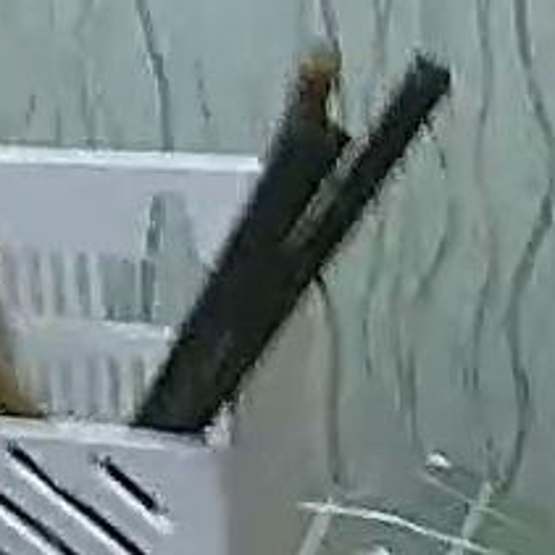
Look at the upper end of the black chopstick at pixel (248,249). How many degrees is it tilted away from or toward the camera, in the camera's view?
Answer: toward by 47°
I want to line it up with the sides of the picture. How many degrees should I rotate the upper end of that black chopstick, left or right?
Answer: turn it left by 28°
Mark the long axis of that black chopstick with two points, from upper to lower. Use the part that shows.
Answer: (346,63) and (147,433)
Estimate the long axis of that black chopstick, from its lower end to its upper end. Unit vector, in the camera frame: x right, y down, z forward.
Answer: x=0.34, y=-0.60, z=-0.73
